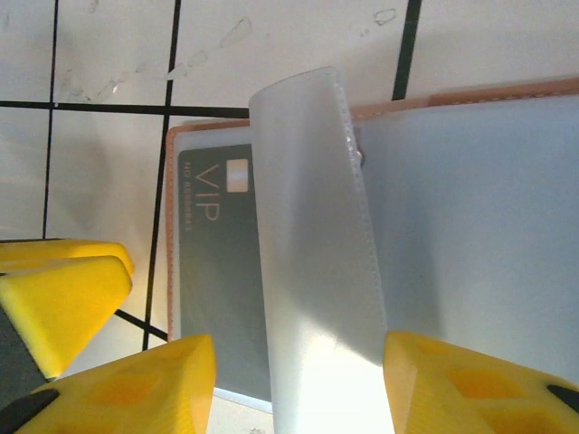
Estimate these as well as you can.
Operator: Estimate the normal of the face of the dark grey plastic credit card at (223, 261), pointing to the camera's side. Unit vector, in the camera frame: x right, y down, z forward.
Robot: [-0.48, 0.06, -0.88]
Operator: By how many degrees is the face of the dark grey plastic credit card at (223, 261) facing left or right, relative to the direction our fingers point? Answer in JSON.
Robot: {"direction": "left", "degrees": 30}
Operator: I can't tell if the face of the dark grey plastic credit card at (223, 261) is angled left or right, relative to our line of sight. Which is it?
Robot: left
